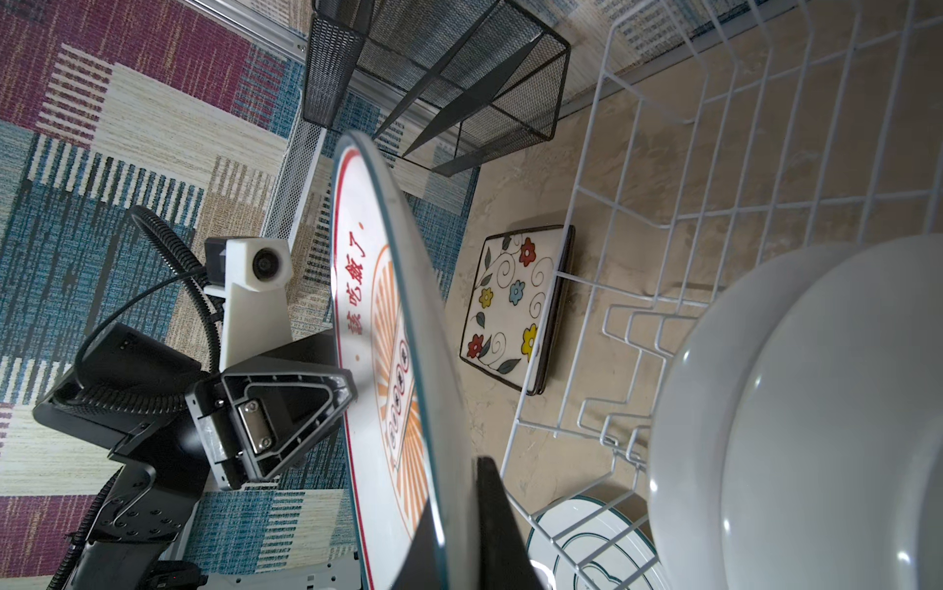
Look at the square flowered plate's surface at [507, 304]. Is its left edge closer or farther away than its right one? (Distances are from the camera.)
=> Farther away
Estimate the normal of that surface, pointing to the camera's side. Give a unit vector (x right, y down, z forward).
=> x=-0.84, y=-0.22, z=-0.50
